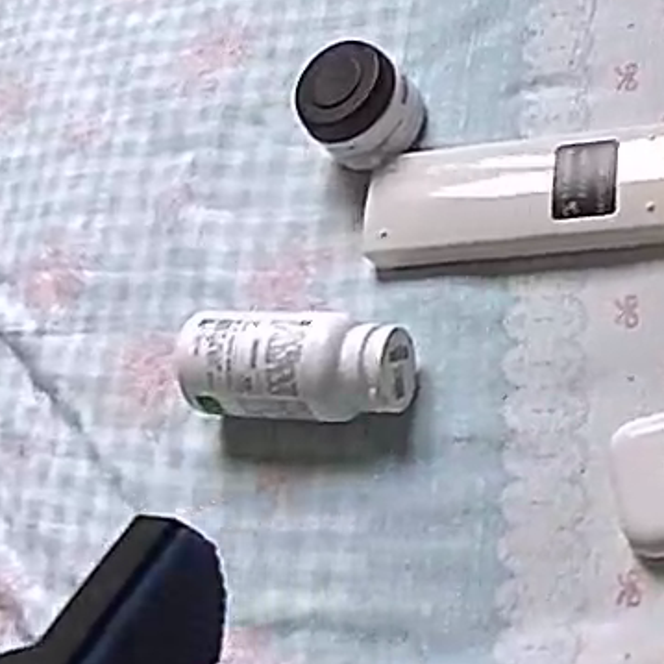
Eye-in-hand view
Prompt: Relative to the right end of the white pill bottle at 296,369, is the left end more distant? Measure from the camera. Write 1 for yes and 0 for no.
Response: 1

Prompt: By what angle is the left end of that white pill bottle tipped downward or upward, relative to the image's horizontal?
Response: Up by 2°

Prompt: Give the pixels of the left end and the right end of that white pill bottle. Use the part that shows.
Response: 174,363 and 418,373

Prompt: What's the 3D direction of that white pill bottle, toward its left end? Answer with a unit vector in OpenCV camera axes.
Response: x=-0.93, y=-0.02, z=0.37

